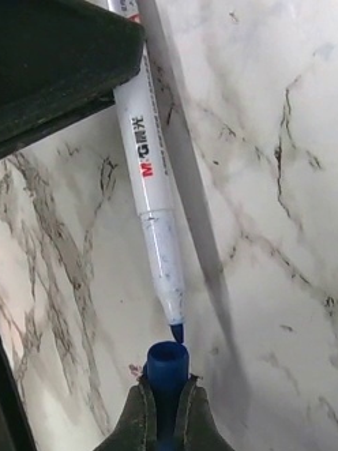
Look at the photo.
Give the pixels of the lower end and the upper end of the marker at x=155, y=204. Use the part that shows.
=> x=179, y=343 and x=127, y=48
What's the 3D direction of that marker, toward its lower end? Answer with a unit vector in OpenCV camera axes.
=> x=0.17, y=0.98, z=-0.12
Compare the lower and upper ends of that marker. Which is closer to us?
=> lower
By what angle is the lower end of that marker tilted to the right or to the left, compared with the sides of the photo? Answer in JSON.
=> {"direction": "right", "degrees": 10}
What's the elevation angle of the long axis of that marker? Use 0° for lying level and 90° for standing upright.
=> 6°
